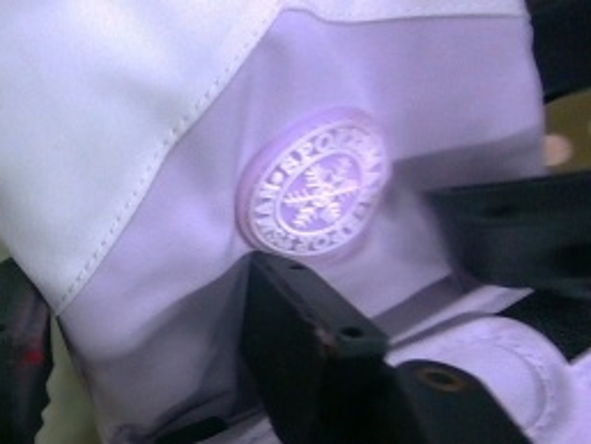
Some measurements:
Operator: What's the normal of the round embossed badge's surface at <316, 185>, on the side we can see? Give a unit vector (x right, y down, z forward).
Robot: (0.55, 0.27, -0.79)
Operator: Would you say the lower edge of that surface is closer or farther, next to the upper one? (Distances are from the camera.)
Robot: farther
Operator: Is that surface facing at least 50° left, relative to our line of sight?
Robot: no
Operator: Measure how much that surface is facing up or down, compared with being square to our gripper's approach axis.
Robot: 4° down
